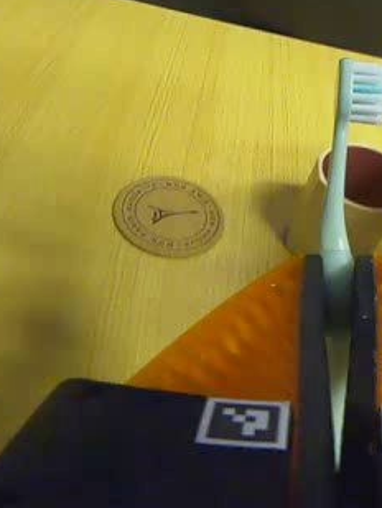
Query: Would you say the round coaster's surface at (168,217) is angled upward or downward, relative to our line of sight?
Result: up
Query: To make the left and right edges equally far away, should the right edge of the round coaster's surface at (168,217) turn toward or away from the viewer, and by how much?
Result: turn it 5 deg toward the viewer
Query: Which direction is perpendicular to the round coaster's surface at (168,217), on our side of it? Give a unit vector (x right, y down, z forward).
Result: [0.09, -0.52, -0.85]
